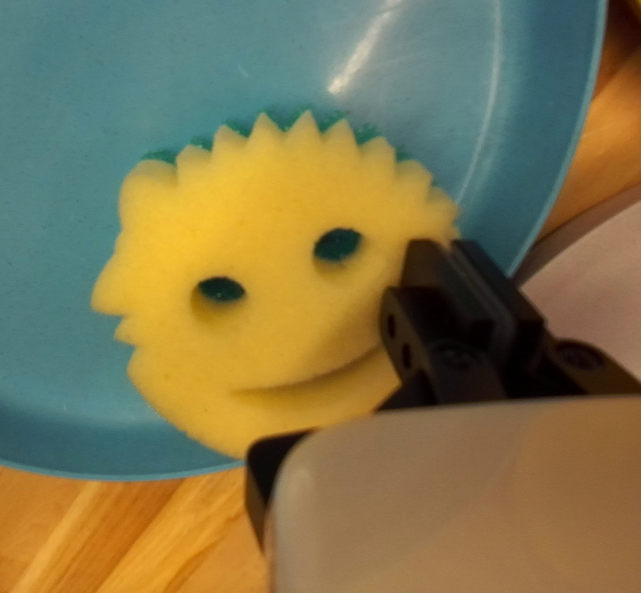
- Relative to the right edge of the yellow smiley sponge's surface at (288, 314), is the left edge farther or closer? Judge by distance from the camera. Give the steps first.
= Normal (right, down, forward): [0.19, 0.39, -0.90]
Result: closer
